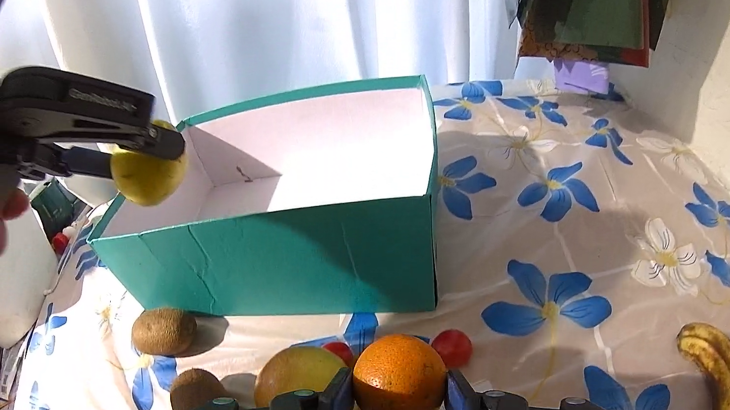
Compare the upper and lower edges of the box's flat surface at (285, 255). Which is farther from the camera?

Lower.

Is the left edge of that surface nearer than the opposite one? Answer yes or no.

No.

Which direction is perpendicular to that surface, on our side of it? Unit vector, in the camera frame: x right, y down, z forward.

(-0.08, 0.64, -0.77)

